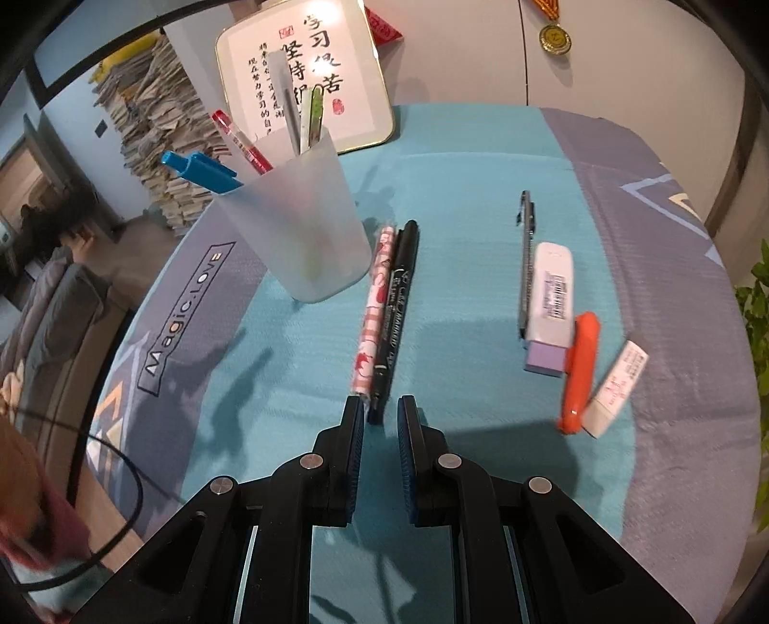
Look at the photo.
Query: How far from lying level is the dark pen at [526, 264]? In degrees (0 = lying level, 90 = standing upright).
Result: 1 degree
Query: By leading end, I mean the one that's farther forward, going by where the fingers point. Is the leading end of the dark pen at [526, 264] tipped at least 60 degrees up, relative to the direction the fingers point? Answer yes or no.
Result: No
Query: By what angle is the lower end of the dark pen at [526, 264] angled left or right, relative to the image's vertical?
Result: 2 degrees left
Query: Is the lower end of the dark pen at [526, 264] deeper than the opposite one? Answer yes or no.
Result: No
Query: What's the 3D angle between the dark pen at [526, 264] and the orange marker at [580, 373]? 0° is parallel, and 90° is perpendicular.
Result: 7 degrees
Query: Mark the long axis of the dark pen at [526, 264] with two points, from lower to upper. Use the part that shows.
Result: [521, 338] and [526, 190]
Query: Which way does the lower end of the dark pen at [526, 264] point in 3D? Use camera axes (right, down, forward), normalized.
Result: (-0.31, 0.84, -0.45)
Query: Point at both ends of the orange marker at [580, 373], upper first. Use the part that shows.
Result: [588, 311] and [566, 434]
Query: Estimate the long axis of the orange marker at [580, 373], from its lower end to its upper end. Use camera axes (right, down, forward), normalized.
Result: (0.42, -0.82, 0.39)
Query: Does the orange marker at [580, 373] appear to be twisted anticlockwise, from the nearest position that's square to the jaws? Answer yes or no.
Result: No
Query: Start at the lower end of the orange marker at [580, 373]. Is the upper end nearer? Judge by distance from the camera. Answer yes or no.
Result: No
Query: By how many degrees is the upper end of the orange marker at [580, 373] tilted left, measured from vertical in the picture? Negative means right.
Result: -10
